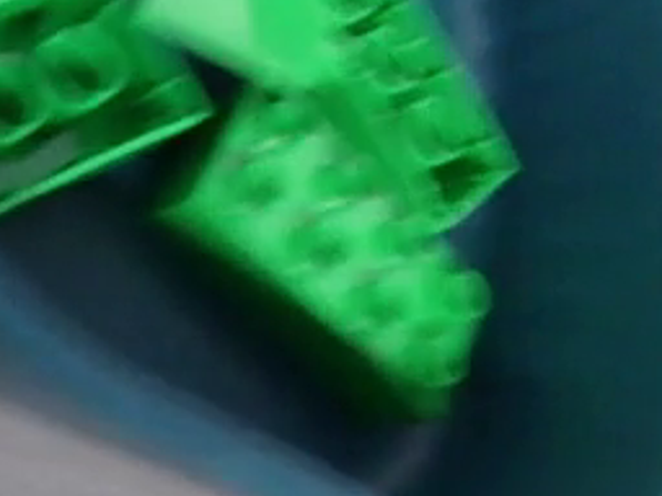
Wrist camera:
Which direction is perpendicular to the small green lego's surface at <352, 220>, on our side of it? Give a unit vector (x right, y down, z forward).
(0.60, -0.13, -0.79)
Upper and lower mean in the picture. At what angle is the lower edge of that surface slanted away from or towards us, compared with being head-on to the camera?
11 deg towards us
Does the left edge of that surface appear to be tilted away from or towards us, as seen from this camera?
towards us
